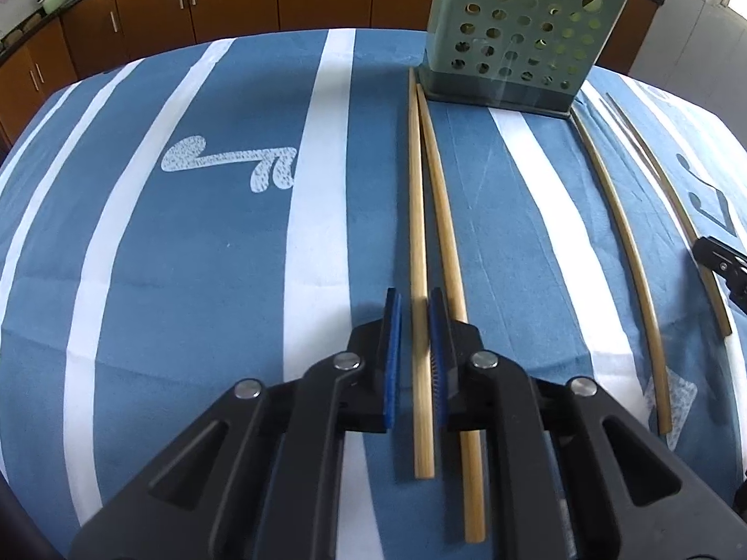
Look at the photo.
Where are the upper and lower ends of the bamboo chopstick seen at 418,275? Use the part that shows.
411,68 and 424,478
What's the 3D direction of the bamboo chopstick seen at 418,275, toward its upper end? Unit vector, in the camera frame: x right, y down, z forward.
x=0.04, y=-0.90, z=0.43
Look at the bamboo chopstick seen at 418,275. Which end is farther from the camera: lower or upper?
The upper end.
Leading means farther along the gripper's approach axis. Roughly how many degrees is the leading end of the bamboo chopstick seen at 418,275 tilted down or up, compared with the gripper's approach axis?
Up by 39 degrees.
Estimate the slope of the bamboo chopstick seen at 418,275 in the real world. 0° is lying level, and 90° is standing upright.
0 degrees.
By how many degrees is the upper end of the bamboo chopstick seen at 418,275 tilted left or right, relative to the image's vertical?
Left by 2 degrees.
